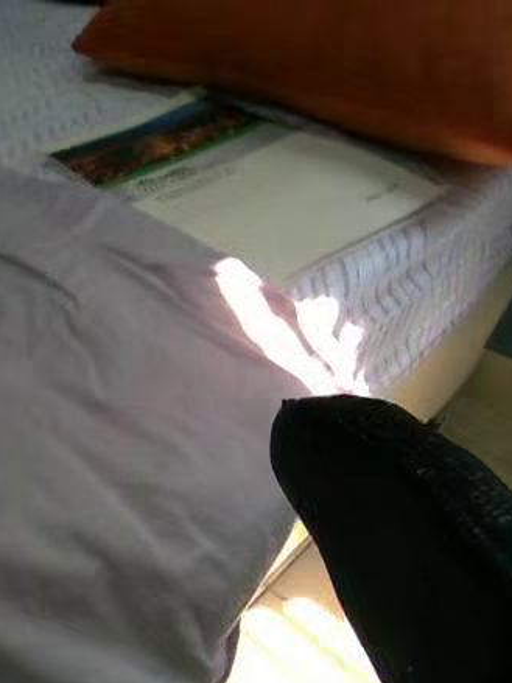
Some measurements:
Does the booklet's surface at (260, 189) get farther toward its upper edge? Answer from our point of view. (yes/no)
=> yes
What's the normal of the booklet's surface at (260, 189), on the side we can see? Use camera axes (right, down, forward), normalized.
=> [0.09, -0.75, -0.66]
